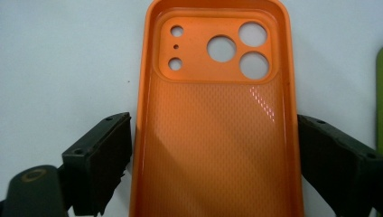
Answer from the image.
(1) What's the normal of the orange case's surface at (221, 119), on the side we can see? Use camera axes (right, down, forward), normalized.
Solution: [-0.03, -0.21, -0.98]
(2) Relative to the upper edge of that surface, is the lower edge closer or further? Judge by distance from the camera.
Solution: Closer.
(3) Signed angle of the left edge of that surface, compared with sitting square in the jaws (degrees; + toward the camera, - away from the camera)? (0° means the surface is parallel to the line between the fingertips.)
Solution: -2
